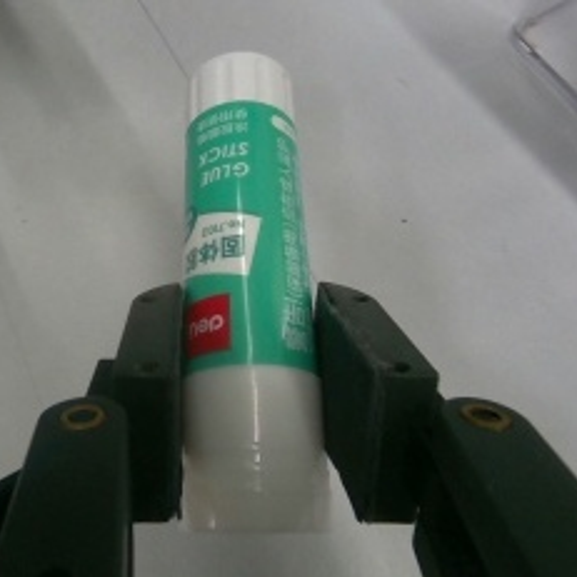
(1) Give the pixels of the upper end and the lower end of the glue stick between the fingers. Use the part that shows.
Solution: (234, 53) and (262, 530)
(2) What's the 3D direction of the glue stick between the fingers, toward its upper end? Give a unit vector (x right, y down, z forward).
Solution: (-0.08, -0.96, 0.28)
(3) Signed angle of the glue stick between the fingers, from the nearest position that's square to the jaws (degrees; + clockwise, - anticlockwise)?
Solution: -2
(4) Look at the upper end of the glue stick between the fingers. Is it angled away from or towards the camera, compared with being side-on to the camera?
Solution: away
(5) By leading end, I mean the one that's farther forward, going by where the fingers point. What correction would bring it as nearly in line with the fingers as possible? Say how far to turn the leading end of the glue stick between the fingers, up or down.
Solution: turn it down by 57 degrees
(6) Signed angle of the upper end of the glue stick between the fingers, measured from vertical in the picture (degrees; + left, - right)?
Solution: 3
